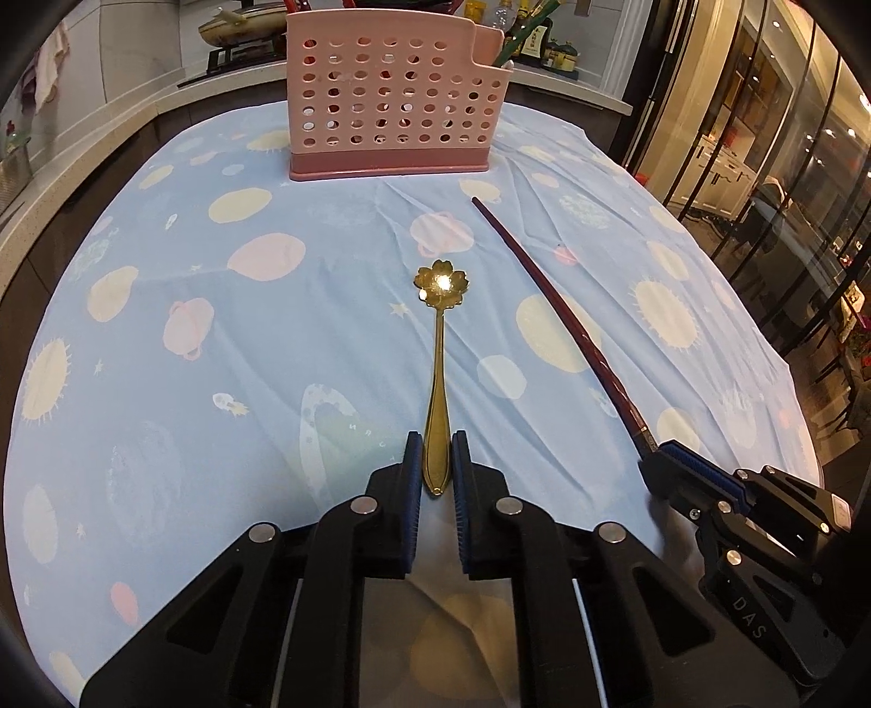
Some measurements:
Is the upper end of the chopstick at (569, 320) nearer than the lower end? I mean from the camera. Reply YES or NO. NO
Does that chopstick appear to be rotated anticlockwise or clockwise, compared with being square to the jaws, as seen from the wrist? Anticlockwise
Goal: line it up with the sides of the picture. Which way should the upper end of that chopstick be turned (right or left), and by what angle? Turn it 35° right
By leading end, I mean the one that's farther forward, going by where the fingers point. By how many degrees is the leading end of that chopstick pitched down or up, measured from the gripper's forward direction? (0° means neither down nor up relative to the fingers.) 44° up
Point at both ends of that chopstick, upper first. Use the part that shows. (473, 198) and (649, 452)
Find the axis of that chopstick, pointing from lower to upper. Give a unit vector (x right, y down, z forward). [-0.37, -0.80, 0.47]
